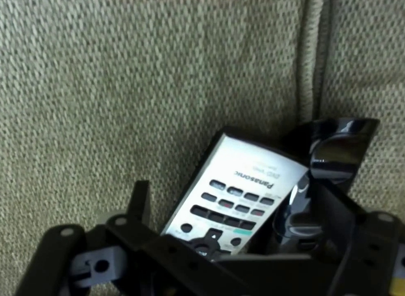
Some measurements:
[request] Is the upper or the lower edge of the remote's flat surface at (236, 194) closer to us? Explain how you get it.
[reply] Normal (right, down, forward): (0.09, 0.46, -0.88)
Result: Upper.
